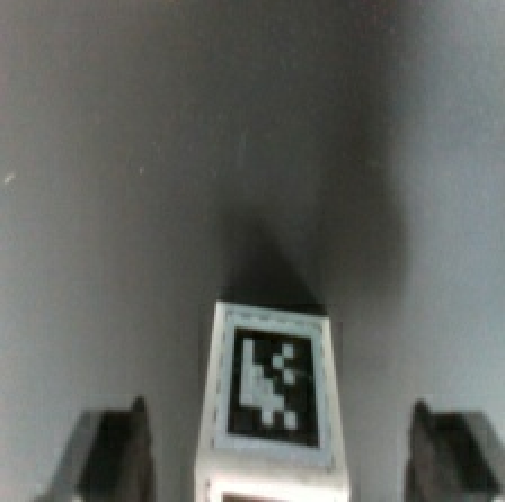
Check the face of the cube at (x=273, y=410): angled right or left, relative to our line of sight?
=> right
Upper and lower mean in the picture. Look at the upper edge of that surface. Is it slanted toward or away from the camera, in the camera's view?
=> away from the camera
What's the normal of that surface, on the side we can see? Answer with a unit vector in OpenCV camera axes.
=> [0.07, -0.83, -0.56]
